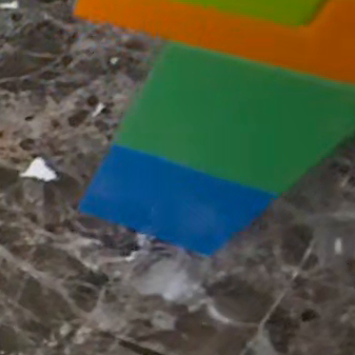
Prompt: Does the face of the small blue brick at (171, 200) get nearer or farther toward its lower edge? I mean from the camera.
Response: farther

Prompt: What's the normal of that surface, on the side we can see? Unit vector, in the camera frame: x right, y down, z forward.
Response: [-0.32, 0.84, -0.44]

